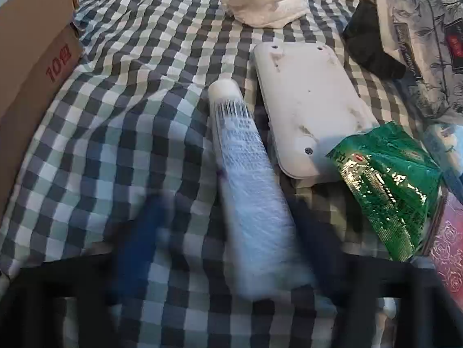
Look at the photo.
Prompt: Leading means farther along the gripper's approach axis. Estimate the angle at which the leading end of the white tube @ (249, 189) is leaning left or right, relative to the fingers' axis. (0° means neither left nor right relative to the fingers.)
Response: 13 degrees left

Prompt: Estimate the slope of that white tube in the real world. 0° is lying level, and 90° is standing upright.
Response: 5 degrees

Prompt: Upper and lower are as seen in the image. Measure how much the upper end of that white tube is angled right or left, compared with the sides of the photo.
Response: 15 degrees left

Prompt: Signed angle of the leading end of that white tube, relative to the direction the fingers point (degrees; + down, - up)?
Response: -36

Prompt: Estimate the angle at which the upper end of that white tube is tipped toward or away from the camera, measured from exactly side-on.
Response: 31 degrees away

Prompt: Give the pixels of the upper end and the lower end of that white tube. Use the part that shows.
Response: (220, 79) and (277, 298)

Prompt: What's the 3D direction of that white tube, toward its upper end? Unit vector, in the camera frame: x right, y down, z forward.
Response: (-0.19, -0.85, 0.49)

